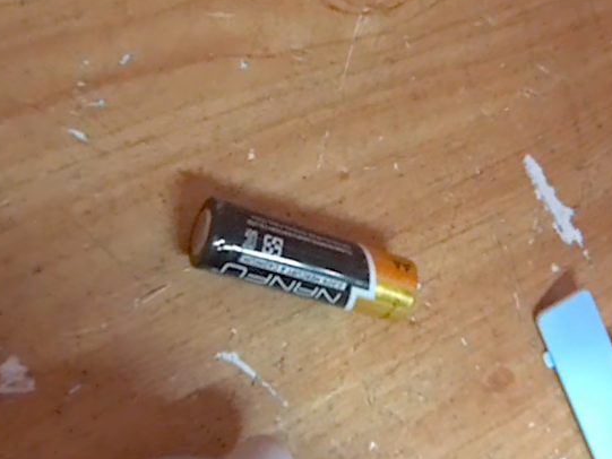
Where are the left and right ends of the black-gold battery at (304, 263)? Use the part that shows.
(192, 229) and (415, 297)
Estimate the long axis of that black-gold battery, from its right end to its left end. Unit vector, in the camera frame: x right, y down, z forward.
[-0.89, -0.27, -0.37]
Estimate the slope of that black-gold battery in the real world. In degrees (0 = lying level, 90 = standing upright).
2°
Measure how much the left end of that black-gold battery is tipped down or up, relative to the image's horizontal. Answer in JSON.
{"direction": "up", "degrees": 17}
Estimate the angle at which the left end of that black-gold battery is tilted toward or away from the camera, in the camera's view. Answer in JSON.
{"direction": "toward", "degrees": 23}
